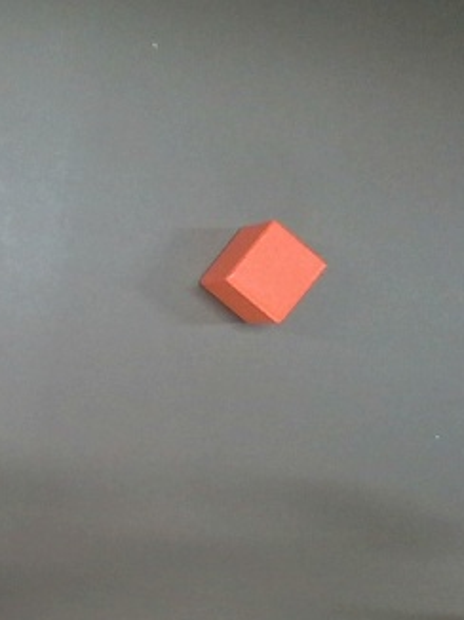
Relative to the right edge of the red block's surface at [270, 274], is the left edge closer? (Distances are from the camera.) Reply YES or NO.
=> YES
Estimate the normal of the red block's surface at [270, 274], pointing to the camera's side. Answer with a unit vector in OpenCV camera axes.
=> (0.37, 0.09, -0.92)
